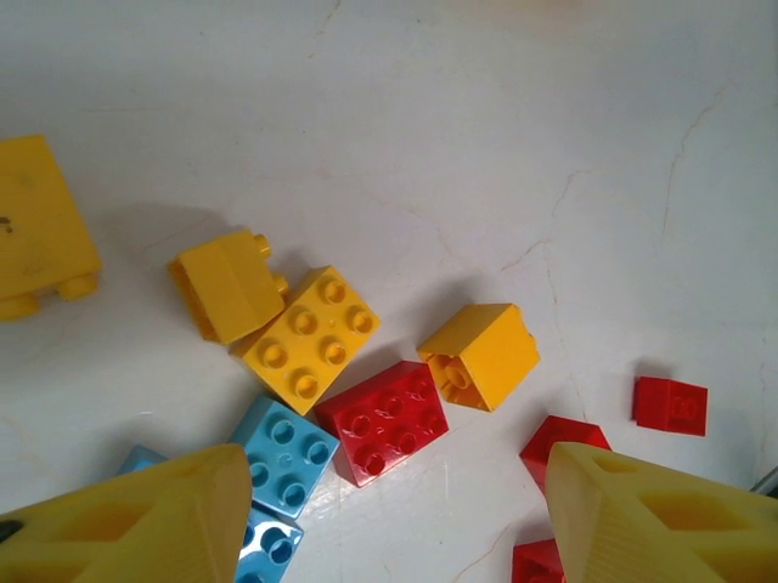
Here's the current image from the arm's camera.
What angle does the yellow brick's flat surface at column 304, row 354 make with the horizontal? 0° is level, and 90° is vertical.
1 deg
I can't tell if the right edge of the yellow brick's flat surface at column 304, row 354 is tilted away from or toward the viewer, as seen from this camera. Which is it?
away
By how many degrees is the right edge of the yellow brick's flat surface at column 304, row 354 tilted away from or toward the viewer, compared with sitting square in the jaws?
away by 33 deg
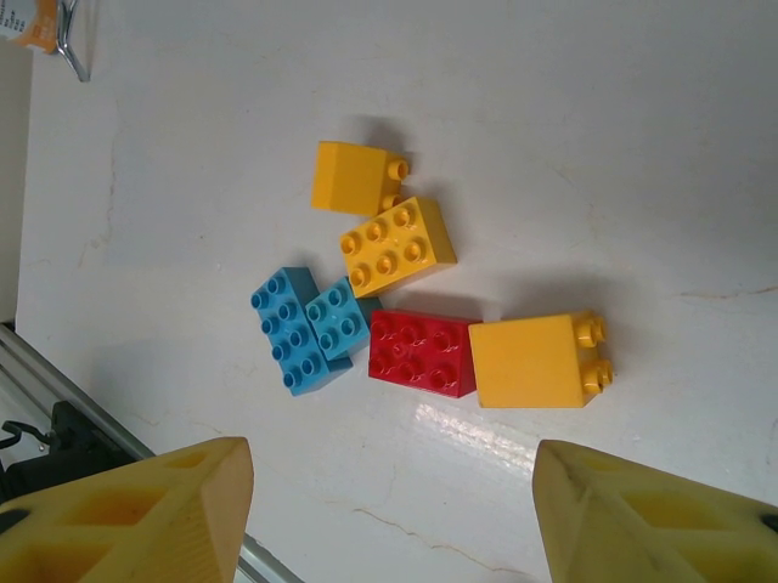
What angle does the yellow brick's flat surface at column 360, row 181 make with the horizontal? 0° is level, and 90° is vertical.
48 deg
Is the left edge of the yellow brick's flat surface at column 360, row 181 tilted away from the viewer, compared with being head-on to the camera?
nope
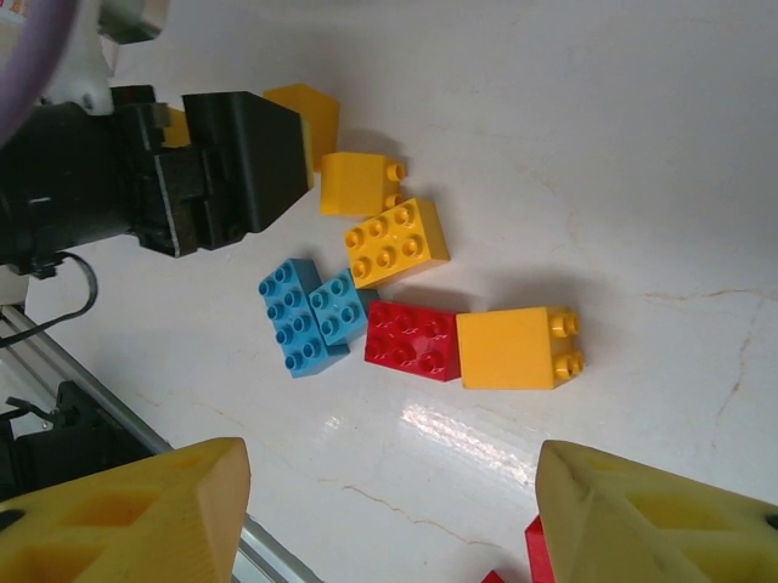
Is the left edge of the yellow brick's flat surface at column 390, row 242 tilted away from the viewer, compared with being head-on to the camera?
yep
